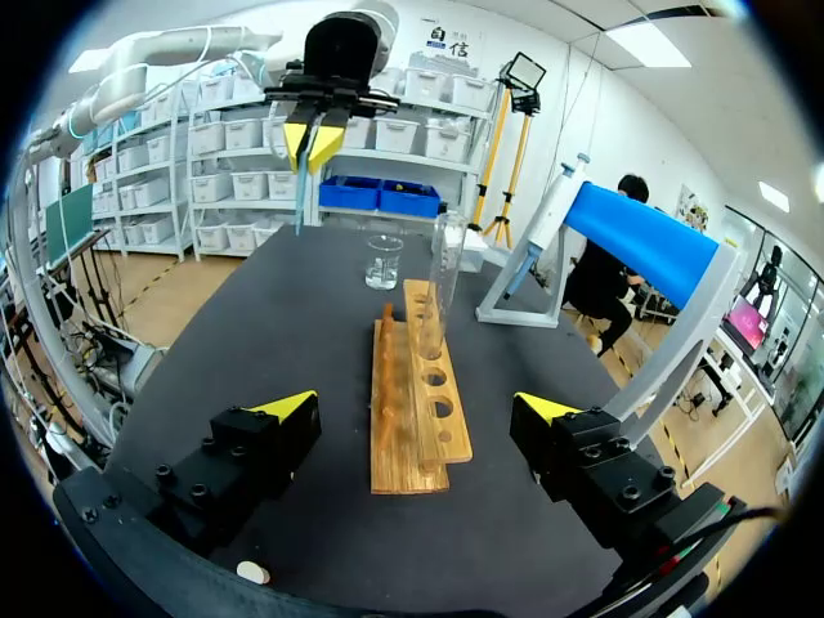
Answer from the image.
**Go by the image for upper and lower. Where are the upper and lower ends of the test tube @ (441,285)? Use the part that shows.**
(454,212) and (427,358)

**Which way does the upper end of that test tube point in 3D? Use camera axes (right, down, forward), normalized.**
[0.10, -0.81, -0.57]

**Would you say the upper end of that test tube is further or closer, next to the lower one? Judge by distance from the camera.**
closer

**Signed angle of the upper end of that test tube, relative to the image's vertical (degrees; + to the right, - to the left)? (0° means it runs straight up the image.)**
10

